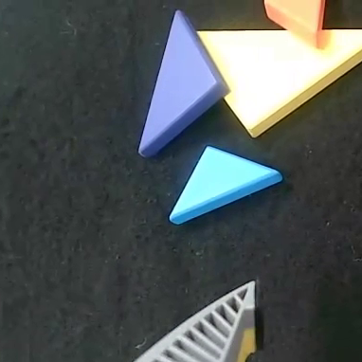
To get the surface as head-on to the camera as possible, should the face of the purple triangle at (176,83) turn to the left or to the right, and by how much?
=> turn it 39 degrees to the right
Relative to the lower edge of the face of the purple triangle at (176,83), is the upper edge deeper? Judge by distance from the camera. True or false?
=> true
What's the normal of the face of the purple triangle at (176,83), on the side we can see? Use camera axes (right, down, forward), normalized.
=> x=-0.58, y=-0.21, z=-0.79
